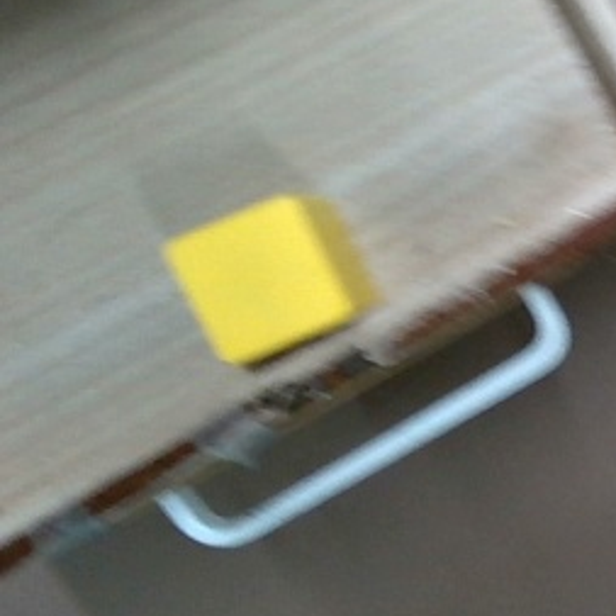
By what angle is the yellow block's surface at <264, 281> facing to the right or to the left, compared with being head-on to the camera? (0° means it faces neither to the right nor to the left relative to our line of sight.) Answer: 19° left
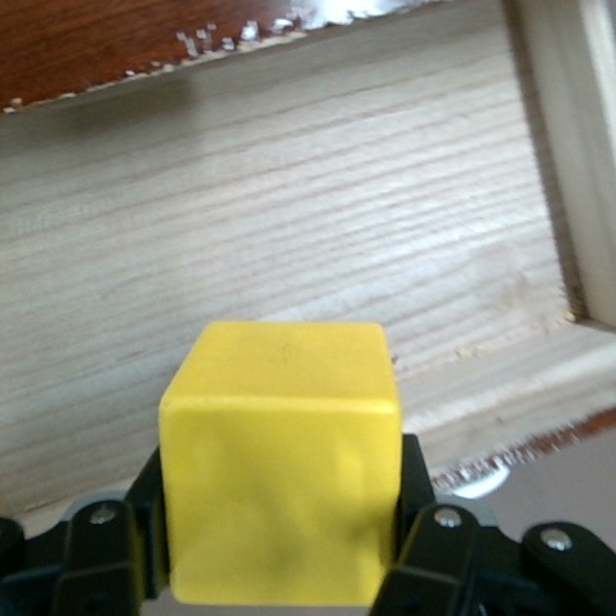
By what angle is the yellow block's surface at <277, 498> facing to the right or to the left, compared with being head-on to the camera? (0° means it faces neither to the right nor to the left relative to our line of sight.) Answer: 8° left
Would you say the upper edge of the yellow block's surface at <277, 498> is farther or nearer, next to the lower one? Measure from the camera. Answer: nearer
